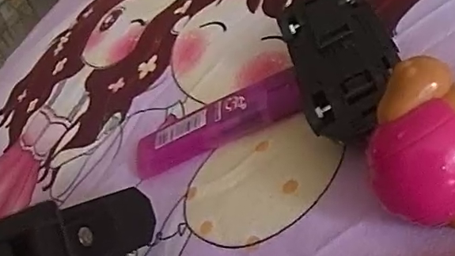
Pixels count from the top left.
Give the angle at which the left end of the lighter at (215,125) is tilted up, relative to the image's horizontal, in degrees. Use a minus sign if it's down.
-25
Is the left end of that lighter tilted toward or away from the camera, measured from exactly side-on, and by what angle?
24 deg away
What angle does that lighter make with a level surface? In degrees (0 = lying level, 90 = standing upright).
1 deg
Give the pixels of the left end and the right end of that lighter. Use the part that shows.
(133,166) and (300,87)
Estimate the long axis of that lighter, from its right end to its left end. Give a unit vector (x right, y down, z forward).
x=-0.86, y=0.35, z=0.37
